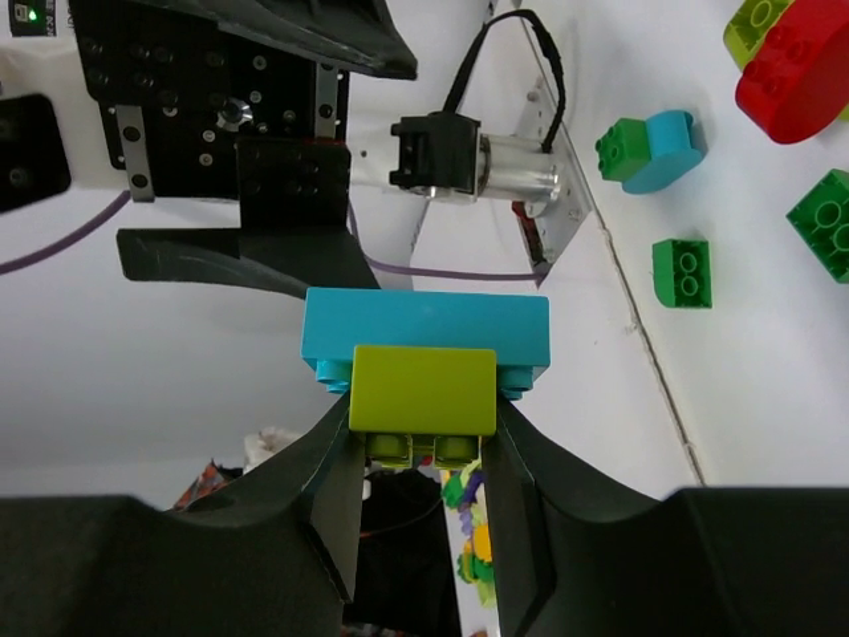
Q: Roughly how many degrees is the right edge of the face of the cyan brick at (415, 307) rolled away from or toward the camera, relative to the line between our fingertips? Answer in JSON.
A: {"direction": "none", "degrees": 0}
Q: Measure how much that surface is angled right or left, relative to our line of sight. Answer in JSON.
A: {"direction": "left", "degrees": 2}
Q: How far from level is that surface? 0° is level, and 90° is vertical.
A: 74 degrees
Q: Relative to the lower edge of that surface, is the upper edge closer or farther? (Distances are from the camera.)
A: farther
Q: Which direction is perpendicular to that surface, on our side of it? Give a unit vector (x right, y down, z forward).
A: x=-0.01, y=-0.28, z=-0.96
